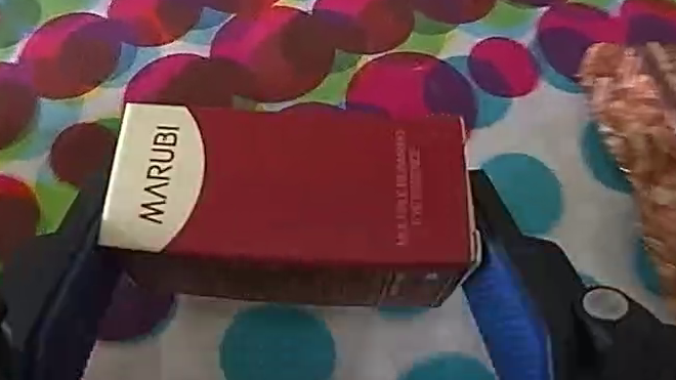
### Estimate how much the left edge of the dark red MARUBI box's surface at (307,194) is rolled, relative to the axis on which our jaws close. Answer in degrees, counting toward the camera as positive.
-2

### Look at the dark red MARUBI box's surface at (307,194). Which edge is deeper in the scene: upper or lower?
upper

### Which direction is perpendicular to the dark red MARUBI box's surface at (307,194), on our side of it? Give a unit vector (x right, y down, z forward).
x=0.05, y=-0.38, z=-0.92

